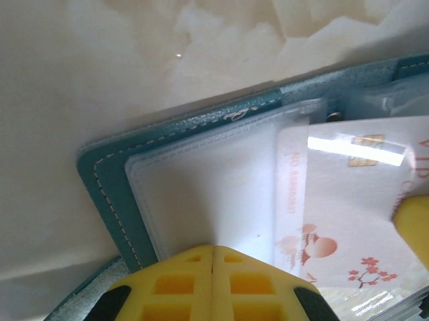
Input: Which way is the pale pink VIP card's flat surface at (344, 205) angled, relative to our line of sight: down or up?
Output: Down.
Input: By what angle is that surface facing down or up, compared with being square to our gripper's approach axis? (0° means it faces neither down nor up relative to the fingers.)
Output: Down by 8 deg.
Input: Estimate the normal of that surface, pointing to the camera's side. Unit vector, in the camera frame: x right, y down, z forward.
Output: x=-0.02, y=0.55, z=-0.83
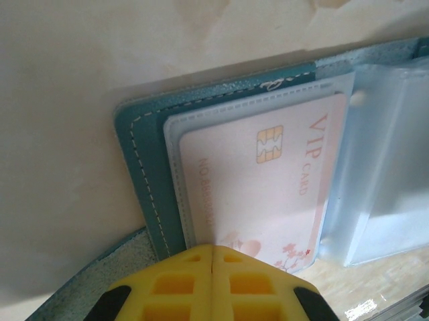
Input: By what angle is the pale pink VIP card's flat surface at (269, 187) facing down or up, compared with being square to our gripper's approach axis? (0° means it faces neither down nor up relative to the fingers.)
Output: Down by 5 deg.
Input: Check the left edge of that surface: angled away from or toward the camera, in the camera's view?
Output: Toward.
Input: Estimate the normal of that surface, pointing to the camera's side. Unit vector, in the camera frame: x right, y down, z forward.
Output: x=0.37, y=0.48, z=-0.80
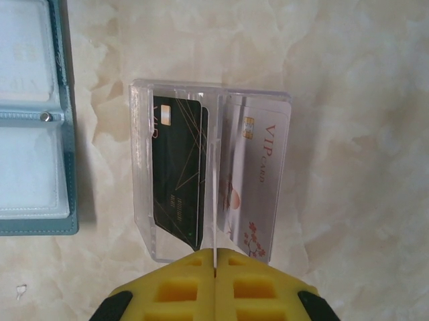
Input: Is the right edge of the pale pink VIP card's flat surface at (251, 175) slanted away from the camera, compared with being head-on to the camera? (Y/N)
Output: N
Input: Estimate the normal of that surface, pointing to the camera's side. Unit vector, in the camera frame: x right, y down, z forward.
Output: x=-0.86, y=0.11, z=-0.51
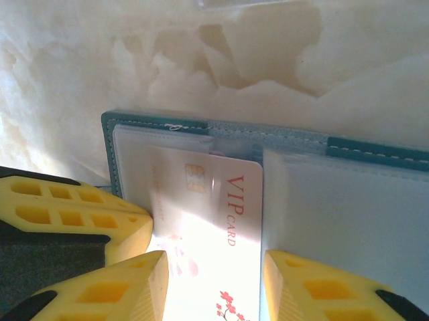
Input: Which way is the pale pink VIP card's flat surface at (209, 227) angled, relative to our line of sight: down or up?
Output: Down.
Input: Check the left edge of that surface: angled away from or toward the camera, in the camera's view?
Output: Away.
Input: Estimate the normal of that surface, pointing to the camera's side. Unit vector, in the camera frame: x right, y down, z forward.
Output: x=-0.46, y=0.29, z=-0.84
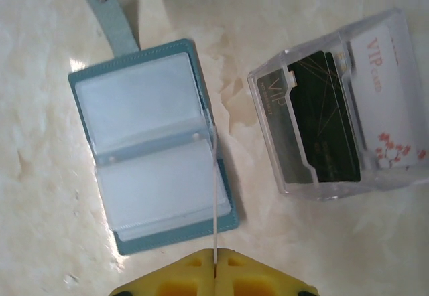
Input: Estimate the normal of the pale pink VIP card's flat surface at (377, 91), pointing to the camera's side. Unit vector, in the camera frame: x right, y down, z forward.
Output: x=-0.82, y=0.27, z=-0.51
